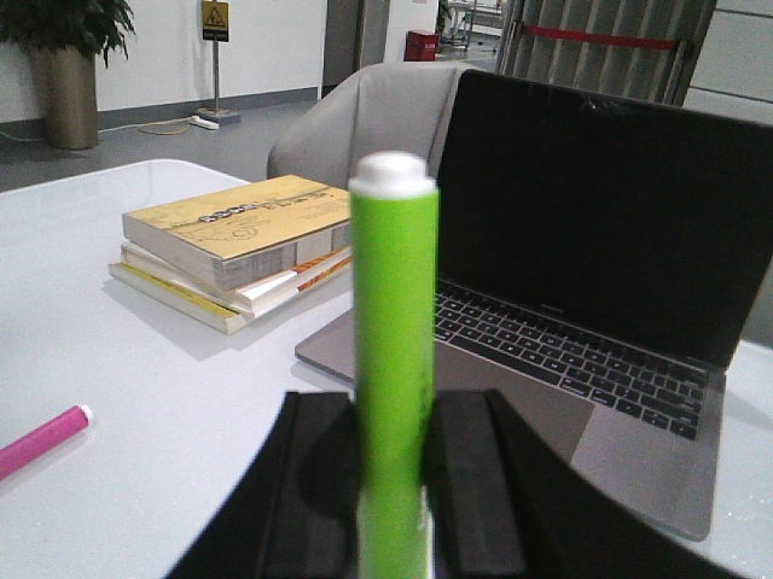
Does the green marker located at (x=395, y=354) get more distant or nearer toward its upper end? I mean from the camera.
Nearer
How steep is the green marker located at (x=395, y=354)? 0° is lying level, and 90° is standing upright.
83°
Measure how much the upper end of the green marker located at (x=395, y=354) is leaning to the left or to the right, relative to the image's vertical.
0°
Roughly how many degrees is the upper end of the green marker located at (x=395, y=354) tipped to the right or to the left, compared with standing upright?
Left by 5°
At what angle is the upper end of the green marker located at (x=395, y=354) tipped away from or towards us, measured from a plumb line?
Away by 5°
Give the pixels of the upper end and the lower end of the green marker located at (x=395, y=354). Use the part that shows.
(x=397, y=152) and (x=393, y=578)
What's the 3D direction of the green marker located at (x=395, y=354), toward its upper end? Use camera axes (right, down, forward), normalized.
x=0.00, y=-0.92, z=-0.40
